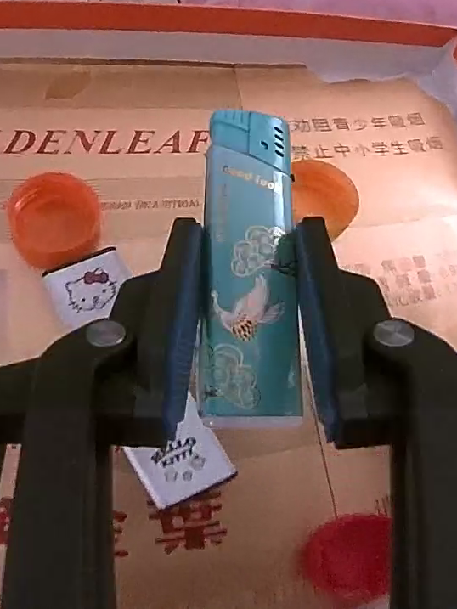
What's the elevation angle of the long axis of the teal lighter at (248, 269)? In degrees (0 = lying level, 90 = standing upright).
8°
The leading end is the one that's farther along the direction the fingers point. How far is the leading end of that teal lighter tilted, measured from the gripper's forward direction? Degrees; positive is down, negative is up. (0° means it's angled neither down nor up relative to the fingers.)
-40
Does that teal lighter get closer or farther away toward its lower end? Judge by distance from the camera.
closer
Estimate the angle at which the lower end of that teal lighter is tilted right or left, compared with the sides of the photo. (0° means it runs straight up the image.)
0°
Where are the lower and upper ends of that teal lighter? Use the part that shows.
(249, 426) and (248, 109)
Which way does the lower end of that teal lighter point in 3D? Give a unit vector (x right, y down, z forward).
(-0.01, 0.98, -0.21)
